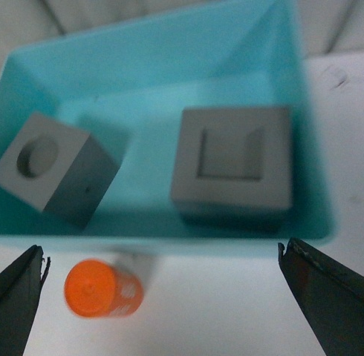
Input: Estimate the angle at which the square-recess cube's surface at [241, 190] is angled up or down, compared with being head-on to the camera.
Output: 23 deg up
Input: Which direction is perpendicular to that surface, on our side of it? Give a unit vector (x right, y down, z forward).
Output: x=-0.15, y=-0.42, z=-0.89
